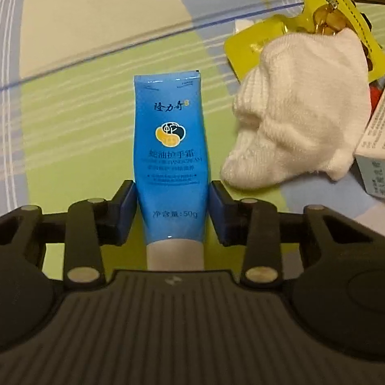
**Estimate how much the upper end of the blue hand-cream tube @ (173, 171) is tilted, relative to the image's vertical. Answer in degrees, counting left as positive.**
0

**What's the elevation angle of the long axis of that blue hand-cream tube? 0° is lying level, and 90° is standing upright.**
6°

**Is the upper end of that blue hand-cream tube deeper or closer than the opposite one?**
Deeper

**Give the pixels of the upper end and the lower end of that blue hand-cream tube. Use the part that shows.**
(172, 71) and (174, 270)

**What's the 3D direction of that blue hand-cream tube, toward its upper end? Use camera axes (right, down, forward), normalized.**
[-0.02, -0.99, 0.12]

